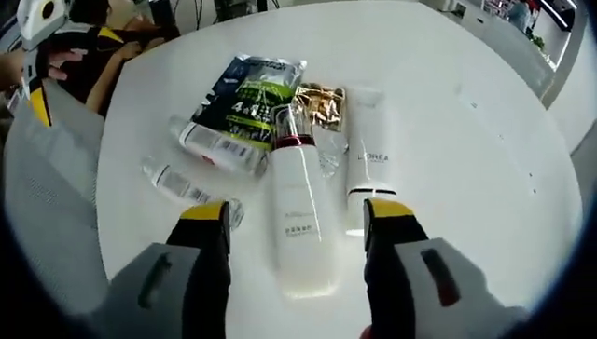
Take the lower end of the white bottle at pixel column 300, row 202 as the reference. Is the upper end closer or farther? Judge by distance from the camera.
farther
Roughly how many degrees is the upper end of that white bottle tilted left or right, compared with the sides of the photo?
left by 6°
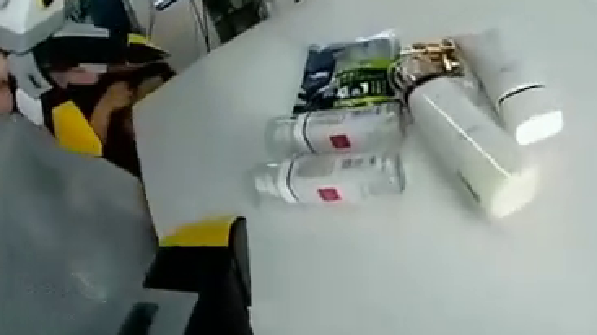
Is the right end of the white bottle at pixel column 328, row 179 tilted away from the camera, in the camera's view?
no
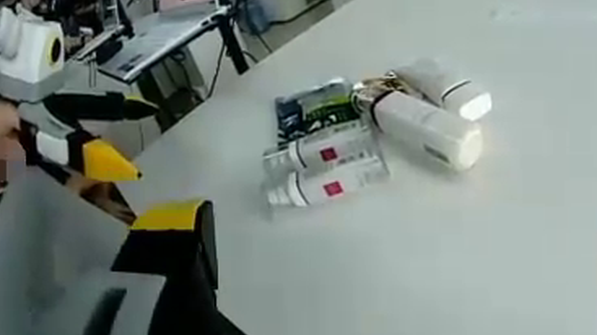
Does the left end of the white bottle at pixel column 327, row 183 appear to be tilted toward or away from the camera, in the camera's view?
away from the camera
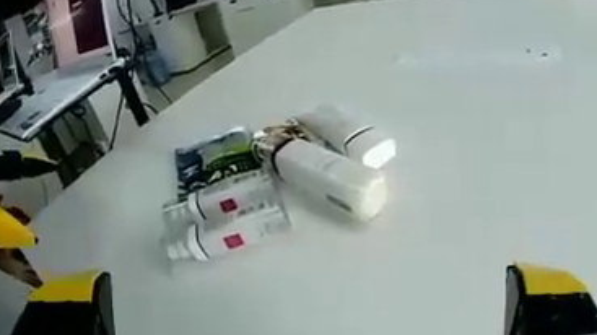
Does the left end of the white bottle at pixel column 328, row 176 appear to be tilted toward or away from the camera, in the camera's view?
away from the camera
